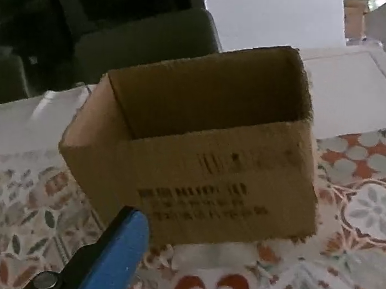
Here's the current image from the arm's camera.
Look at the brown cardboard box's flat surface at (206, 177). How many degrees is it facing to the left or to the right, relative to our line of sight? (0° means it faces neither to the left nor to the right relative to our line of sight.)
Left by 10 deg.
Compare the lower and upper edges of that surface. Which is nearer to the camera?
Upper.
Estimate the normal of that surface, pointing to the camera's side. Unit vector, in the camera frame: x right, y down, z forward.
(-0.16, 0.65, -0.74)
